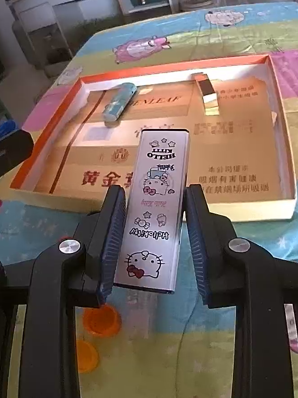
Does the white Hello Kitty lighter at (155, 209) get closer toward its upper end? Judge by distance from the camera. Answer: Nope.
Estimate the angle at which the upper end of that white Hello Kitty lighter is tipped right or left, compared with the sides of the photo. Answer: 7 degrees right.
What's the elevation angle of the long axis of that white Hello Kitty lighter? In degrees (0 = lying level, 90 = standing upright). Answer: 9 degrees.
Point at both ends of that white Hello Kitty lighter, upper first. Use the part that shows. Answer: (165, 127) and (144, 290)
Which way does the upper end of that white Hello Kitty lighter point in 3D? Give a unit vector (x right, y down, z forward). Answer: [0.13, -0.92, 0.38]
